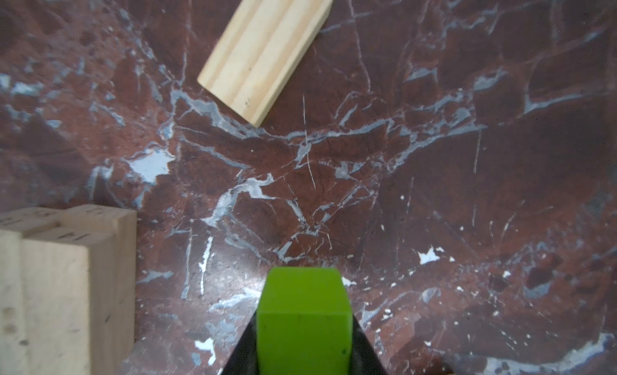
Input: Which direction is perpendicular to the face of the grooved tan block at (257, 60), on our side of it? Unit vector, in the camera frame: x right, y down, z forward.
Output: x=0.10, y=0.14, z=-0.99
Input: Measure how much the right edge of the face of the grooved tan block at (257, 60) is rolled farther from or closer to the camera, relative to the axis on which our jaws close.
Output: 3 degrees farther
